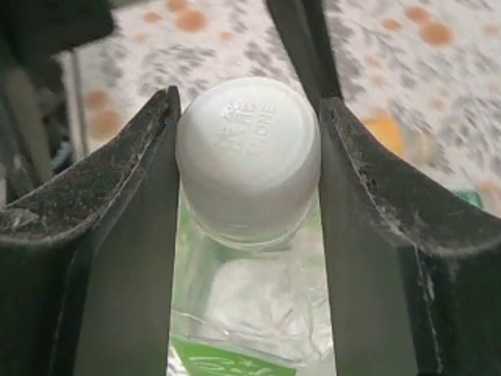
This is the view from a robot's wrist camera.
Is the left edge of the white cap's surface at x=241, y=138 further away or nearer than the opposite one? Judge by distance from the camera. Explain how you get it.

Normal (right, down, forward): [-0.12, -0.51, -0.85]
Result: further away

